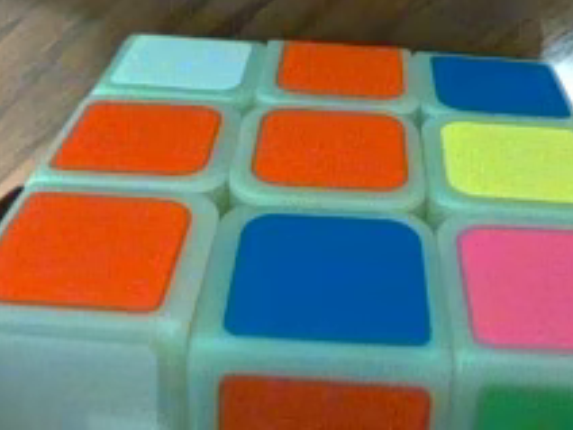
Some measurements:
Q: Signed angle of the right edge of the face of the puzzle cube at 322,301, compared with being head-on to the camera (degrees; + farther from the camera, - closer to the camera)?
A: 5
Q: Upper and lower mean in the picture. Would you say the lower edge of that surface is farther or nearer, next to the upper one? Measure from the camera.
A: Nearer.
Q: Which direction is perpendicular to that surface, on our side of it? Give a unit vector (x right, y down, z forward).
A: [0.03, -0.80, -0.59]
